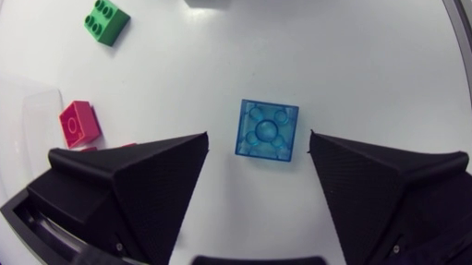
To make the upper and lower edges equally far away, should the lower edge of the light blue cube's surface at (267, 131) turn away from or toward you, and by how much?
turn it 5 degrees toward me
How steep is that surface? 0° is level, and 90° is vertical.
3 degrees
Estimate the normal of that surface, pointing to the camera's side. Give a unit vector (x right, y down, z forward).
[-0.15, 0.09, -0.98]
